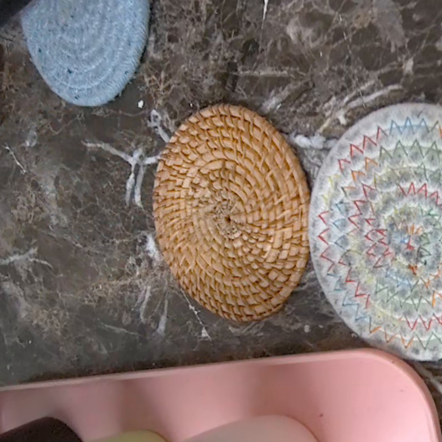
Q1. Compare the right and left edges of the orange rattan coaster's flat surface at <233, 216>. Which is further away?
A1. The left edge

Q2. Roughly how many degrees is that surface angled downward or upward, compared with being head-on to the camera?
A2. 6° downward

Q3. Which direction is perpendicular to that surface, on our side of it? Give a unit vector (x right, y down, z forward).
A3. (-0.71, 0.08, -0.70)

